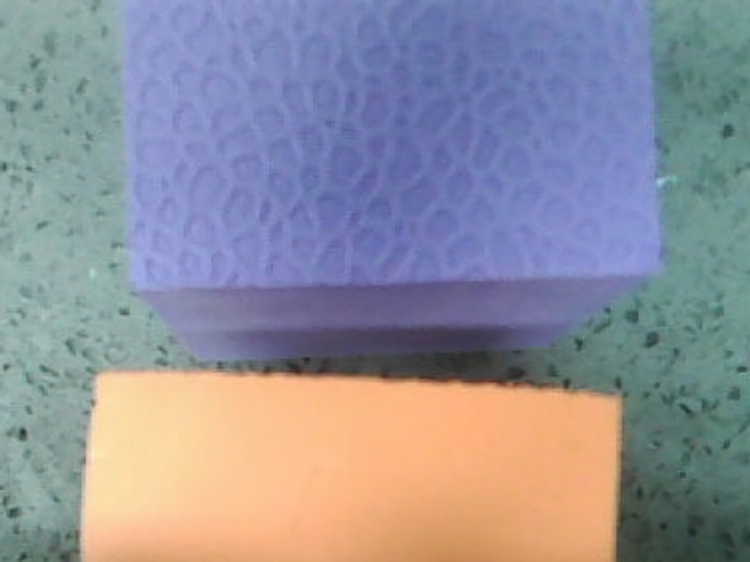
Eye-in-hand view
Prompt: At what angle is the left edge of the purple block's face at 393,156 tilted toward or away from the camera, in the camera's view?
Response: Toward by 3°.

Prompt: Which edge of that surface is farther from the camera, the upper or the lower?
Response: Upper.

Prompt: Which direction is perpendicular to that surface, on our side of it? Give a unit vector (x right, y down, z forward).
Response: [0.03, -0.21, -0.98]

